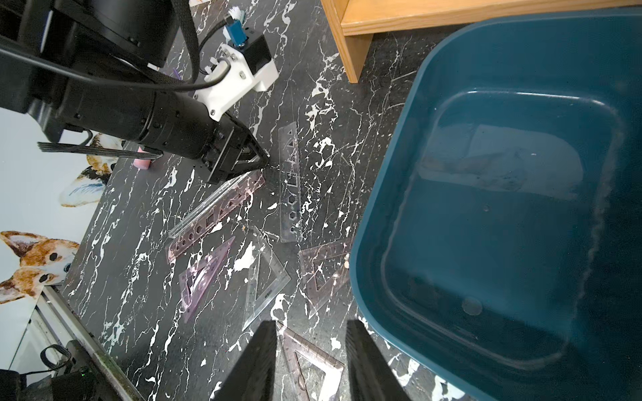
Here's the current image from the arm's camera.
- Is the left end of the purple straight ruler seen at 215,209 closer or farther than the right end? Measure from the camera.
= Farther.
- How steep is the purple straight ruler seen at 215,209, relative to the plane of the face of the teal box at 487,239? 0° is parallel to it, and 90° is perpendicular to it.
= 0 degrees.
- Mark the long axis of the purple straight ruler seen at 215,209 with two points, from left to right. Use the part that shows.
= 162,255 and 261,171
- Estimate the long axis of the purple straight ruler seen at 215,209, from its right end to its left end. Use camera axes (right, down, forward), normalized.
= [-0.80, 0.57, 0.17]
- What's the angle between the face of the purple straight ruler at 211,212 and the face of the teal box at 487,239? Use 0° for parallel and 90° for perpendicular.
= 1 degree.
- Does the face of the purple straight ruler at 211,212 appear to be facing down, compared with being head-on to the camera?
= No.
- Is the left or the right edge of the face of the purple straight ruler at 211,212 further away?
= Left.
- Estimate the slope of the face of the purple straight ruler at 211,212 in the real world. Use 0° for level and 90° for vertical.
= 1 degree.
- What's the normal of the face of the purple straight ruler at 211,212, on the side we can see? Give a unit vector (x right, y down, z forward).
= [-0.38, -0.28, -0.88]
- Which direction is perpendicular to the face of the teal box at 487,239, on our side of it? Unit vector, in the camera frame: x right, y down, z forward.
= [-0.38, -0.29, -0.88]
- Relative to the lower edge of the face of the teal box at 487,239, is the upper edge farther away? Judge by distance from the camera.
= Yes.
